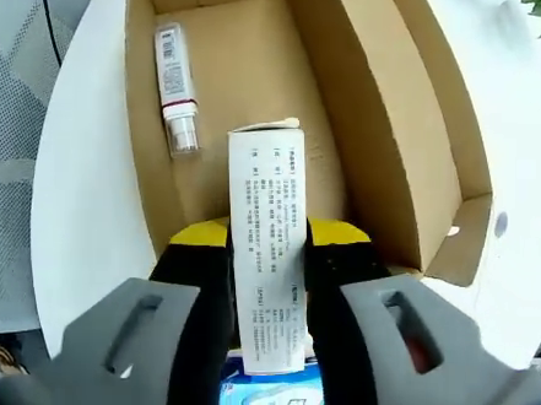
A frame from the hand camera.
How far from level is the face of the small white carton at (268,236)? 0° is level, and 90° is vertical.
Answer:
4°
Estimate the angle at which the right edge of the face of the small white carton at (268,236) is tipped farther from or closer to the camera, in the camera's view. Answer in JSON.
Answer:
{"direction": "farther", "degrees": 4}
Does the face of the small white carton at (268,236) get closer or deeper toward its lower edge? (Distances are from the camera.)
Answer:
deeper
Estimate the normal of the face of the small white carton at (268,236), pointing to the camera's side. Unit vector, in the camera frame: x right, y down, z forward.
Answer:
(0.08, 0.12, -0.99)
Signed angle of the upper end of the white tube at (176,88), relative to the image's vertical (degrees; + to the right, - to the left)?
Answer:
-8
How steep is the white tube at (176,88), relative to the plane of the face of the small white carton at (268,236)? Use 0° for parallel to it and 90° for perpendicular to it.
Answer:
1°
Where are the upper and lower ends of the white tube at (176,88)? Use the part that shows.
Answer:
(169,23) and (186,152)
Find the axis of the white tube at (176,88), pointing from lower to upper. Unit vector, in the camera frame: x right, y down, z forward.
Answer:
(-0.23, -0.96, -0.16)
